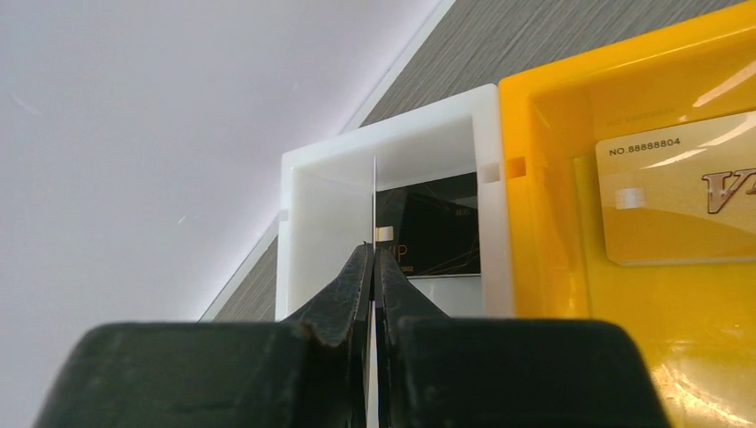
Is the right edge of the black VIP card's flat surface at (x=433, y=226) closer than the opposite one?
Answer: Yes.
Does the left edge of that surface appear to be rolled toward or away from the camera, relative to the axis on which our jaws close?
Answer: Away.
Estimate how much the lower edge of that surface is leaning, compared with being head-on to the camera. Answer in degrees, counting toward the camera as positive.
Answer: 6
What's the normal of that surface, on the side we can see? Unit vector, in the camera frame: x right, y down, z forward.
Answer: x=-0.56, y=-0.13, z=-0.82
